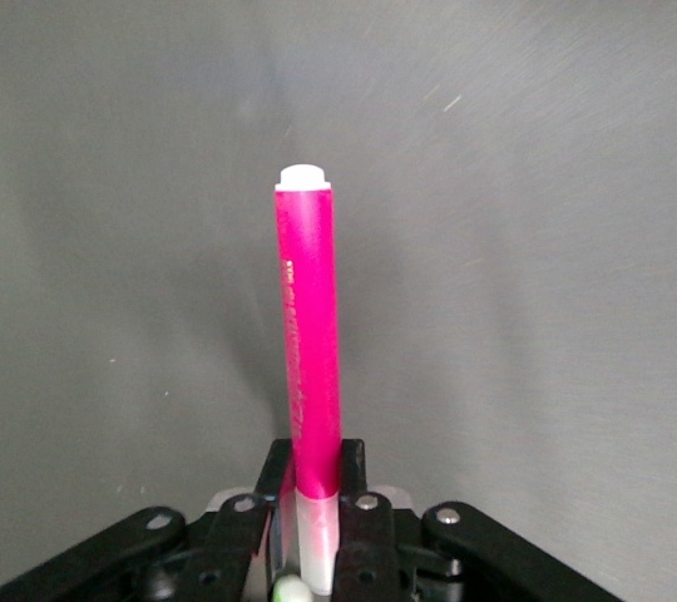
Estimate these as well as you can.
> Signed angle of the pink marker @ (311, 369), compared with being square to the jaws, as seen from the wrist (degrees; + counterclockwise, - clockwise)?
0
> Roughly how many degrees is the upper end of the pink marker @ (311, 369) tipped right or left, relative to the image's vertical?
3 degrees left
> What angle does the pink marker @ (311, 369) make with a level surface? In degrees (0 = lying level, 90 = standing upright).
4 degrees
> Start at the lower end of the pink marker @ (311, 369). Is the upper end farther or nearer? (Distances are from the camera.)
nearer
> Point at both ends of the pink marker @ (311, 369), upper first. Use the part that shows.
(302, 164) and (322, 594)
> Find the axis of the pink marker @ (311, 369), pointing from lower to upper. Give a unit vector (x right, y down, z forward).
x=-0.03, y=-0.97, z=-0.26
